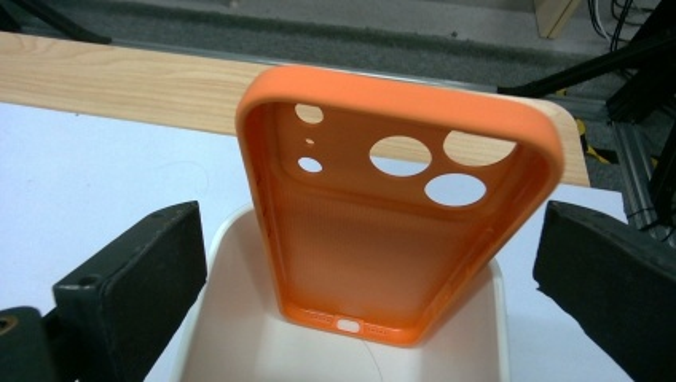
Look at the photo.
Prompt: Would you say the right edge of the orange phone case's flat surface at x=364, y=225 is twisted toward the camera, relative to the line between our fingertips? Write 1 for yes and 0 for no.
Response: 1

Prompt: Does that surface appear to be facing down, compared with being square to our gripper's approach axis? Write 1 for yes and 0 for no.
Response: 1

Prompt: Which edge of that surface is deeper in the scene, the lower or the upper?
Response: The lower edge.

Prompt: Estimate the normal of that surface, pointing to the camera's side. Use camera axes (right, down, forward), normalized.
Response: x=-0.20, y=0.74, z=-0.64

